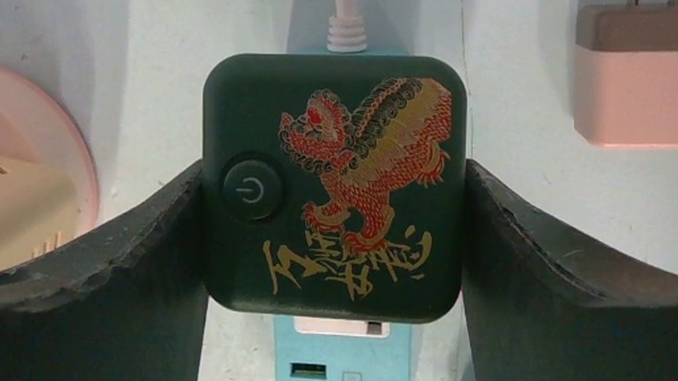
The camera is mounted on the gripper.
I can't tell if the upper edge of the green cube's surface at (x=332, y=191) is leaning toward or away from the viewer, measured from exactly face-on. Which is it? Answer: Toward the viewer
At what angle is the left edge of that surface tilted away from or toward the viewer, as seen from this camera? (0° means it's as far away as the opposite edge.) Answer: Away from the viewer by 7°
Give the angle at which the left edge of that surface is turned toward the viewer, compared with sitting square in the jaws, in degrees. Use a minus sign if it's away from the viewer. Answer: -6
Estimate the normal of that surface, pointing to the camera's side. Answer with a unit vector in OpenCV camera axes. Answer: [-0.11, 0.19, -0.98]
